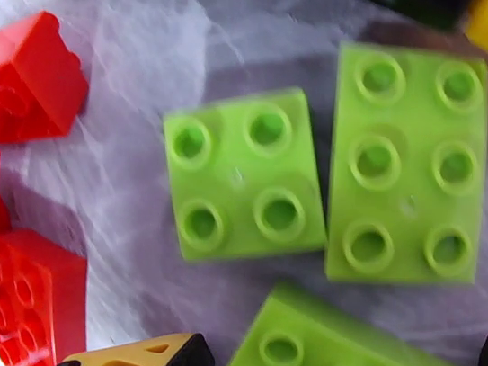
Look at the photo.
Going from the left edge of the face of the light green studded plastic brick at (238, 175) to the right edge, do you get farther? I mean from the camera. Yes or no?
no

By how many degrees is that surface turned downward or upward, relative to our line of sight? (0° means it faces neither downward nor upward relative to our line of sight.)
2° down

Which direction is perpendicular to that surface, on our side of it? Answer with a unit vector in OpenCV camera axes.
(-0.24, 0.06, -0.97)

